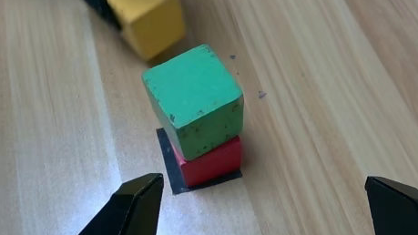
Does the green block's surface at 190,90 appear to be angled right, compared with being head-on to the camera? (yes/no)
No.
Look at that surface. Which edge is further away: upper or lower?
Upper.
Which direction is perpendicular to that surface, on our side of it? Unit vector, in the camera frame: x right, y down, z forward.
(-0.11, -0.53, -0.84)
